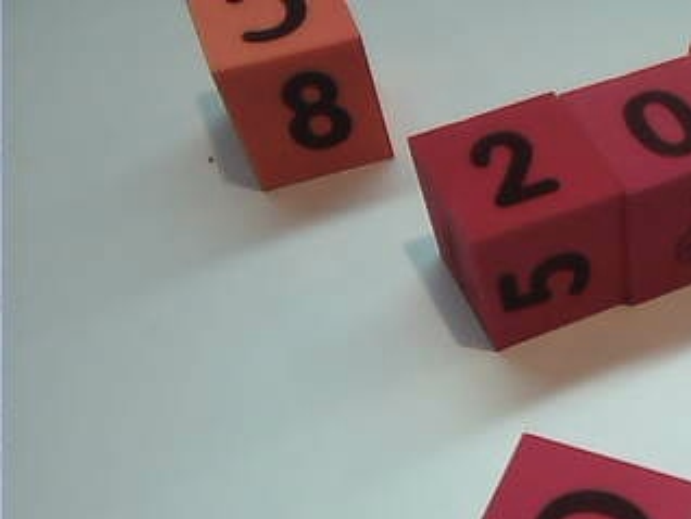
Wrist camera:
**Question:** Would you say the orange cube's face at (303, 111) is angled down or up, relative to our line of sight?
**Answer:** Down

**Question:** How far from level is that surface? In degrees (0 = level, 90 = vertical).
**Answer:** 90 deg

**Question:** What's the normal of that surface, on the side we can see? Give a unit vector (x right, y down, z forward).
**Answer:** (0.23, 0.65, -0.72)

